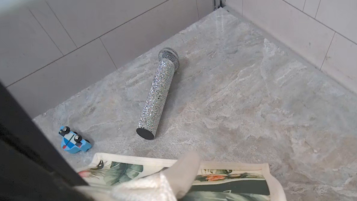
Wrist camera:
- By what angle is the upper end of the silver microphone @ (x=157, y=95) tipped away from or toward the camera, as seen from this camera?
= away from the camera by 40°
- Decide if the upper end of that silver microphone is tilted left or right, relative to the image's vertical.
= right
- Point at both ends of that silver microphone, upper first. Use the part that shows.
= (x=172, y=49) and (x=144, y=138)
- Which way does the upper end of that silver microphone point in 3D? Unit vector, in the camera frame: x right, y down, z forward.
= [0.25, -0.73, 0.63]
